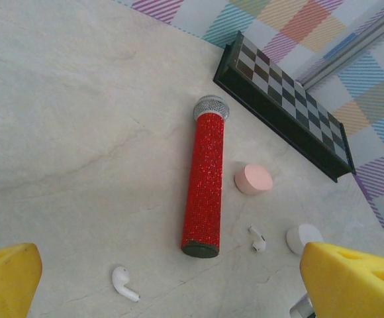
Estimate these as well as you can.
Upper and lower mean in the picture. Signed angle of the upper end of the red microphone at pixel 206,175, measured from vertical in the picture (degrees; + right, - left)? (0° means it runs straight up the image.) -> 5
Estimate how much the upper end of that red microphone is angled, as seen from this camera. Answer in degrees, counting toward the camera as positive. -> -38
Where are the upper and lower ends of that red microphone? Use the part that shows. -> 212,95 and 199,257
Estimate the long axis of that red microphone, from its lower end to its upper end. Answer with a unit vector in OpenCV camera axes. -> (0.10, -0.79, 0.61)
